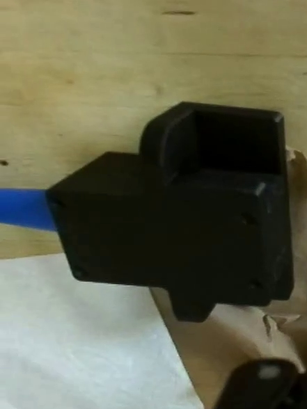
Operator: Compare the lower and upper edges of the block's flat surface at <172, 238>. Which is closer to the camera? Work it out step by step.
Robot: Normal (right, down, forward): (-0.41, 0.44, -0.80)
Result: Upper
